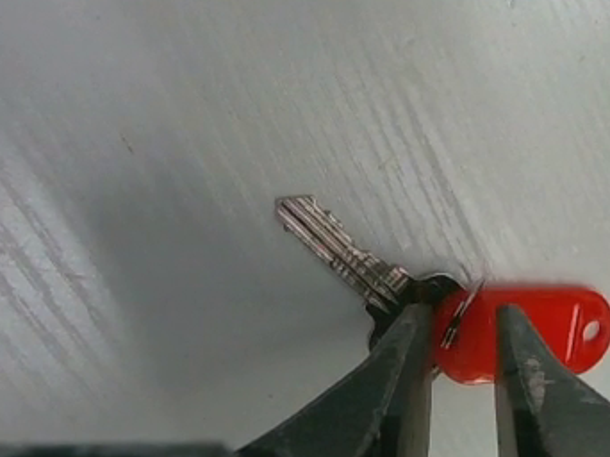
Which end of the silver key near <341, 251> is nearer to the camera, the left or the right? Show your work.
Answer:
Ends: right <400, 304>; left <280, 197>
Axis, left to right (right, down, forward): (0.72, 0.65, 0.24)
Result: left
